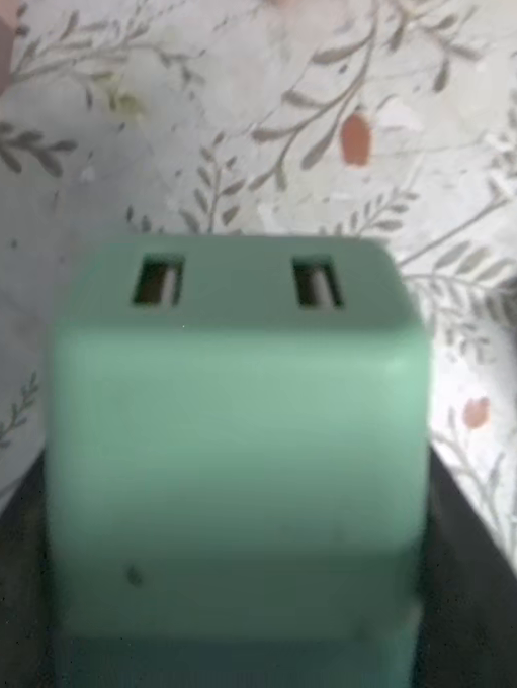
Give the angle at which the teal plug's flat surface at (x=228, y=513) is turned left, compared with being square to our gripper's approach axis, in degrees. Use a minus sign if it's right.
1
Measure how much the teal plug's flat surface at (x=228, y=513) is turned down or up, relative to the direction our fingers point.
19 degrees up
